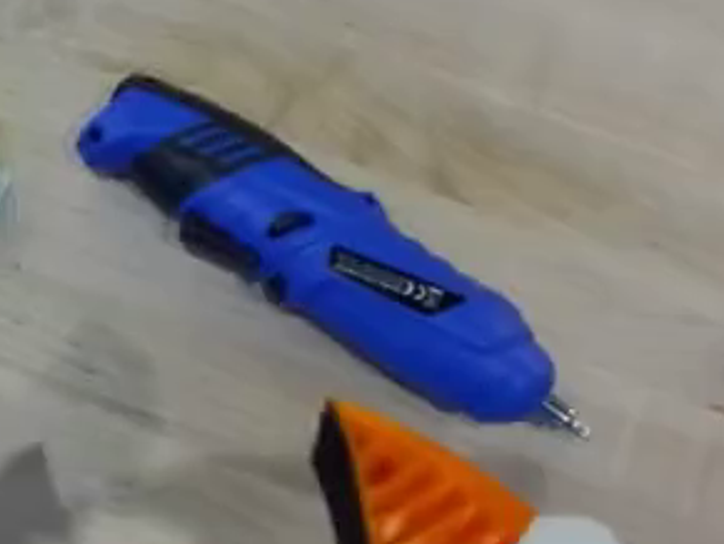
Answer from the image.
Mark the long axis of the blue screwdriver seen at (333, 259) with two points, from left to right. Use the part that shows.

(102, 100) and (588, 435)

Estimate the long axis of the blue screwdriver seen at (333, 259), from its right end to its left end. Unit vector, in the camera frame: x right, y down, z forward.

(-0.81, -0.59, -0.03)

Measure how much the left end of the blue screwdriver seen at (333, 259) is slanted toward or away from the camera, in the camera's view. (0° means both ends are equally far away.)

0 degrees

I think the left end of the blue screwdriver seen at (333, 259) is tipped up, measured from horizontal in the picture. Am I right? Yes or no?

Yes

